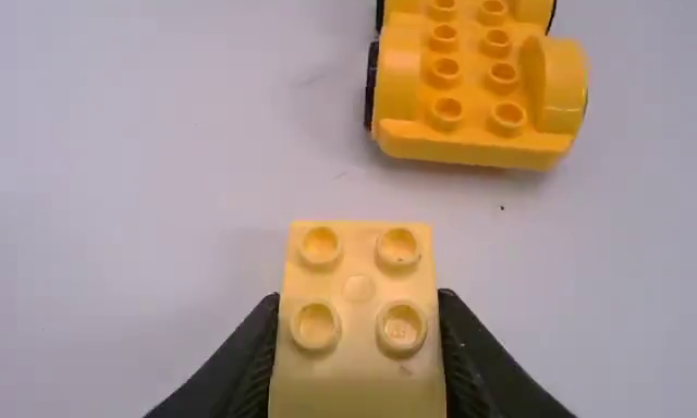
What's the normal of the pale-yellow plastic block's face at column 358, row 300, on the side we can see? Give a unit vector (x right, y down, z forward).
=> [-0.03, -0.45, -0.89]
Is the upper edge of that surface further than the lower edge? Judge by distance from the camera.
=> Yes.
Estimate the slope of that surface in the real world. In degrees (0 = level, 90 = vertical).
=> 3°.
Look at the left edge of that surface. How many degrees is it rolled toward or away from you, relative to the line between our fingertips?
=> 0°.
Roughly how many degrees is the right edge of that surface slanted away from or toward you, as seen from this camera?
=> 0°.
